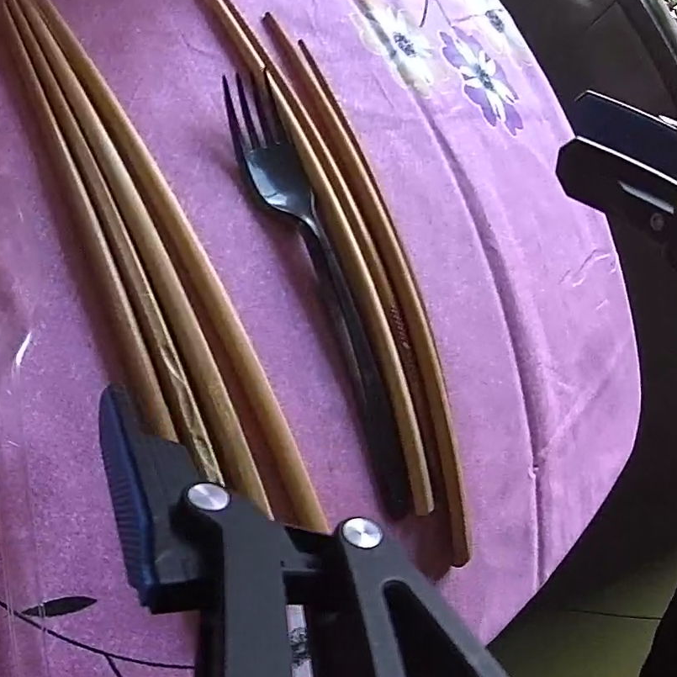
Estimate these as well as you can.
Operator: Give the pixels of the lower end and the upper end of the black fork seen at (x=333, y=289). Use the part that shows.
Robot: (x=404, y=516) and (x=225, y=76)
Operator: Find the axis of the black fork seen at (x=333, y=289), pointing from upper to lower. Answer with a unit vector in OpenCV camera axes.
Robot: [0.38, 0.91, 0.14]
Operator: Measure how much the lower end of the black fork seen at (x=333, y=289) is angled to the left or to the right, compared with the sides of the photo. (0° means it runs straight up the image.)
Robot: 22° right.
